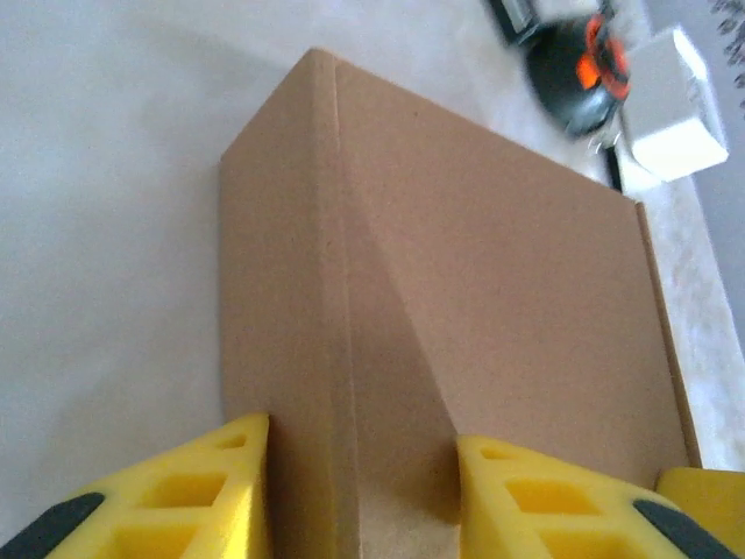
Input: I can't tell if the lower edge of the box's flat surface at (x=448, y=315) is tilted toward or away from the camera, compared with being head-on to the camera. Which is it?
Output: toward the camera
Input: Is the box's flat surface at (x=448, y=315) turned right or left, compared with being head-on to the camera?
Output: right
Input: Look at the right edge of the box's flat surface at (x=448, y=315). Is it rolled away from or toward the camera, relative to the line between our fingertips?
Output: away from the camera
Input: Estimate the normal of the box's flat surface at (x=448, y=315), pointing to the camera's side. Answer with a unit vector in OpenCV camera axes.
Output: x=0.60, y=-0.24, z=-0.76
